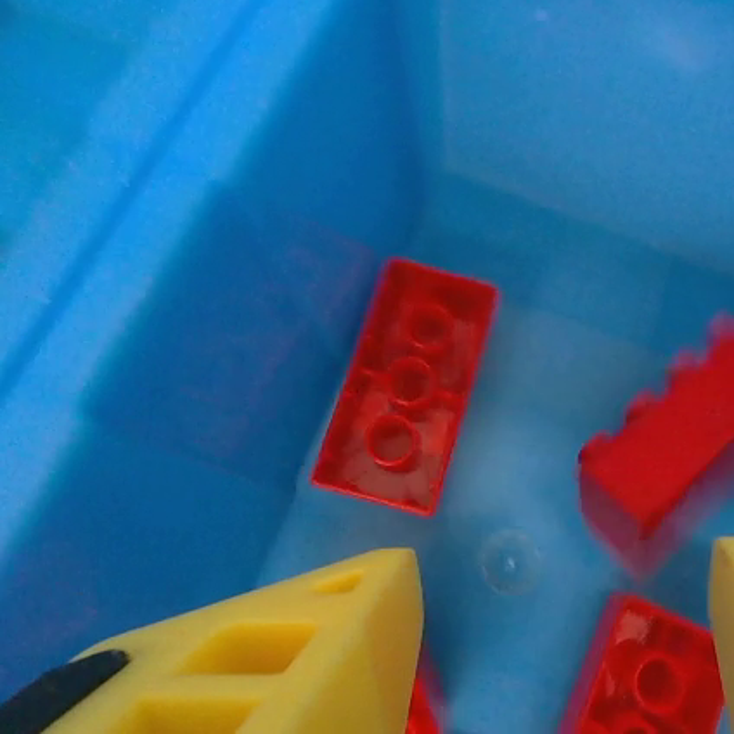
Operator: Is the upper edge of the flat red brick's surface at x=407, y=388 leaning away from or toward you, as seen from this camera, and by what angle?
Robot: away by 11 deg
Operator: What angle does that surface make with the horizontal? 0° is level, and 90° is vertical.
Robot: 2 deg
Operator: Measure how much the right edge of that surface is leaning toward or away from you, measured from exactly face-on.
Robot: toward by 5 deg
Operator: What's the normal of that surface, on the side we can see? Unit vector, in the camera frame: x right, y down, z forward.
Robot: [-0.13, -0.22, -0.97]
